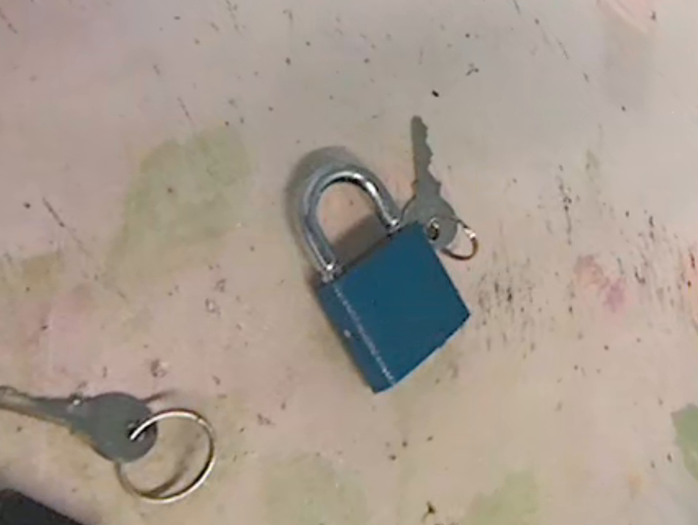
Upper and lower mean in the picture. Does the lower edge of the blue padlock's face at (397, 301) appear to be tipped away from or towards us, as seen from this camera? Towards.
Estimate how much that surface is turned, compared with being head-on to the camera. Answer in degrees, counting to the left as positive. -30
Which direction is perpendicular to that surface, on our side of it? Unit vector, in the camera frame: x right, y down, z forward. x=0.46, y=-0.20, z=-0.86
